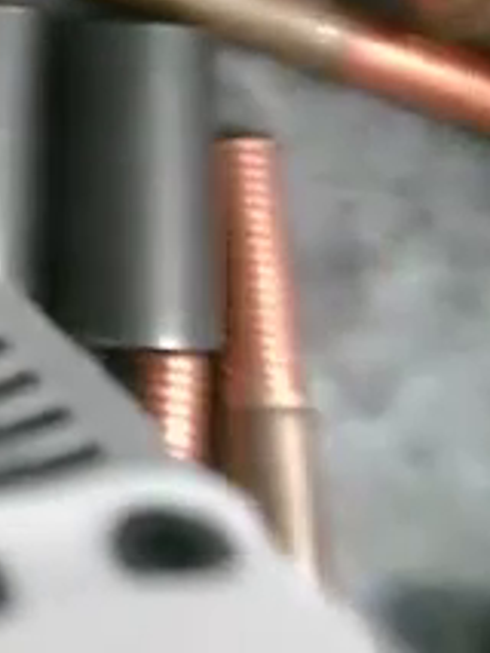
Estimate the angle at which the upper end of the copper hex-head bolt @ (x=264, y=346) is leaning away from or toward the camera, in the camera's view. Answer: 2° toward.
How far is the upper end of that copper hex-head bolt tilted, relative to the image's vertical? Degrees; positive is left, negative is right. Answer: 5
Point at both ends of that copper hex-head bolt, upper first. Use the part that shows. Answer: (x=247, y=135) and (x=283, y=575)
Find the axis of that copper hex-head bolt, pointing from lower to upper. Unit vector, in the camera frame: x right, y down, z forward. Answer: [-0.02, -1.00, -0.01]
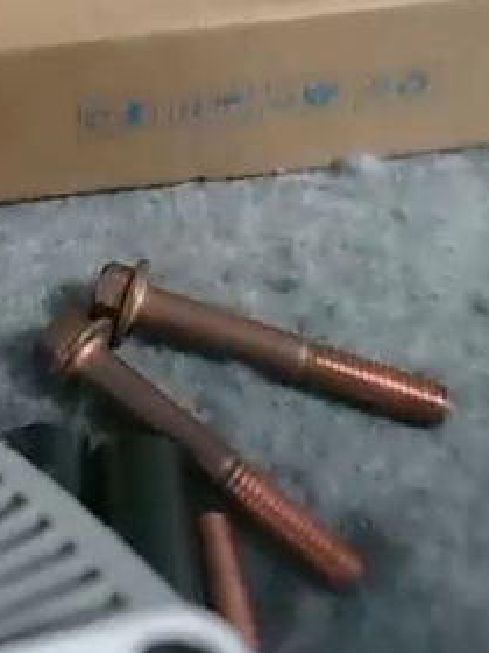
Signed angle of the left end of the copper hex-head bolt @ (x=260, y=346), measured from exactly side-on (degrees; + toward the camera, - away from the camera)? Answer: 2
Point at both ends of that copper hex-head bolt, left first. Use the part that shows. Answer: (x=93, y=288) and (x=449, y=411)
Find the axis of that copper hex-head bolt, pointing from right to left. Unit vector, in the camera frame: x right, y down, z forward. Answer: [-0.95, -0.32, -0.01]
